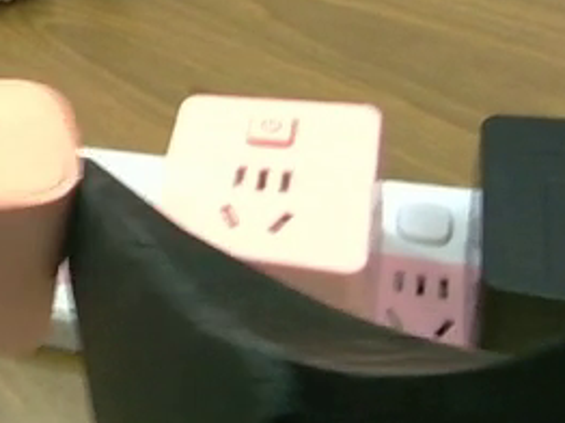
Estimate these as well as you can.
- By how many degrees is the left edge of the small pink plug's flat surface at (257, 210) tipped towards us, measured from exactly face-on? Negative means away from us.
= -6
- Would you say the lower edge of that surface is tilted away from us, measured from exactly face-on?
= no
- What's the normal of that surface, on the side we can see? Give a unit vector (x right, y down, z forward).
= (-0.07, -0.58, -0.81)
